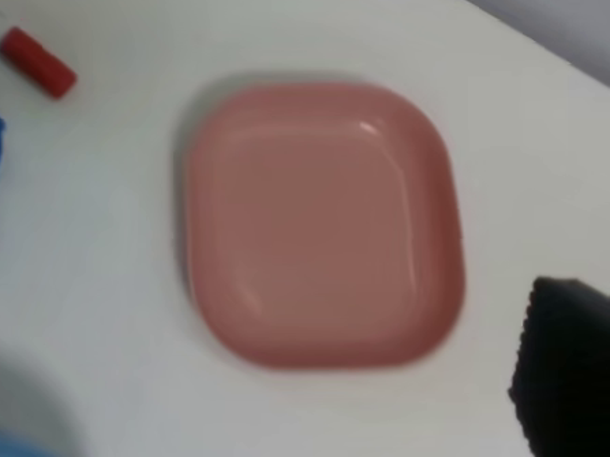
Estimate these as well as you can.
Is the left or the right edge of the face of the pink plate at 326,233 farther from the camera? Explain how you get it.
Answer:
Normal (right, down, forward): [0.30, -0.16, -0.94]
Result: Right
